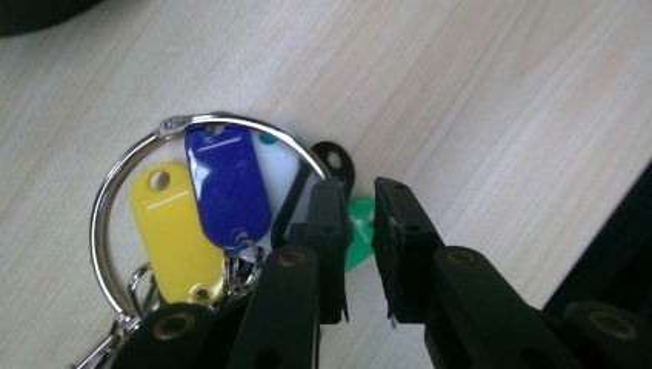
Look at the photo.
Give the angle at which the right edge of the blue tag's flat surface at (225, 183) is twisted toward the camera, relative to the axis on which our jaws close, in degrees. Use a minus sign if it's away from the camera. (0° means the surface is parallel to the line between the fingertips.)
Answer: -10
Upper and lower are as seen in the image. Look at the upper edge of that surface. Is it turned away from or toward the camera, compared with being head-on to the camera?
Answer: away
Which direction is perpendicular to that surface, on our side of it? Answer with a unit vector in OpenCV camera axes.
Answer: x=0.17, y=-0.17, z=-0.97
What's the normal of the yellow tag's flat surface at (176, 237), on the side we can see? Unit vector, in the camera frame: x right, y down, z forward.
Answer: x=0.01, y=-0.12, z=-0.99
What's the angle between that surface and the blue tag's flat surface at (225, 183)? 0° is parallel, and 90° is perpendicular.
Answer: 10°
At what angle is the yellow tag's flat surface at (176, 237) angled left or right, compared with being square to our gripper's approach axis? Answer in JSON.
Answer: {"direction": "none", "degrees": 0}
